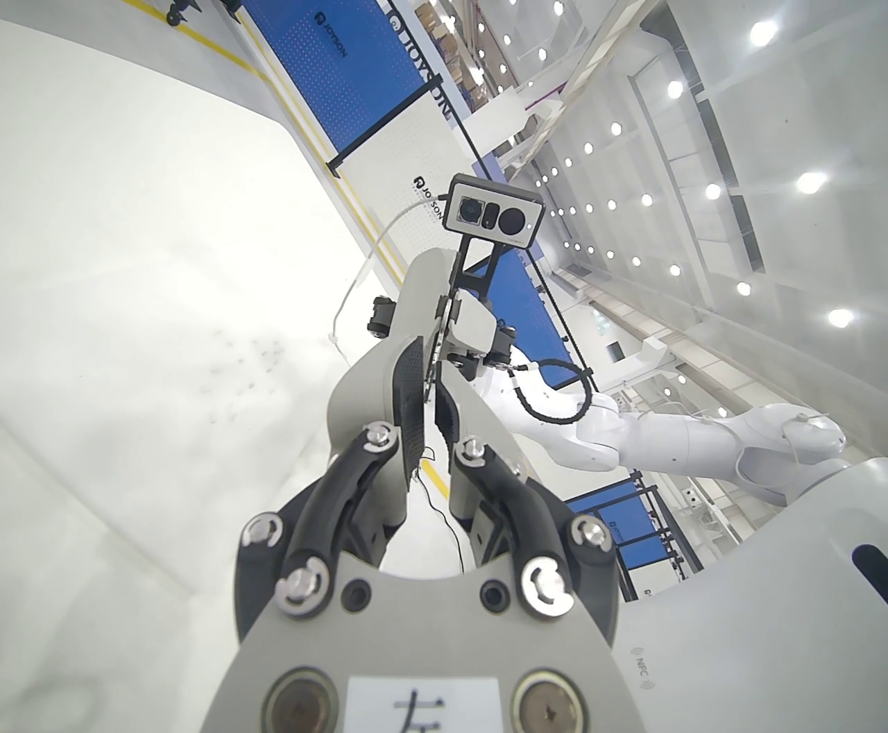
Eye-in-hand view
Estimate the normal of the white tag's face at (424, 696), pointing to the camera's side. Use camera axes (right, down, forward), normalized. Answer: (0.06, -0.84, -0.53)
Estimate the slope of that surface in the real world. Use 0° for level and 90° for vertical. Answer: 58°
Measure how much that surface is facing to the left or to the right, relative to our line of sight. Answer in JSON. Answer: {"direction": "right", "degrees": 2}
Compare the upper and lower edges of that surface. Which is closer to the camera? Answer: the lower edge
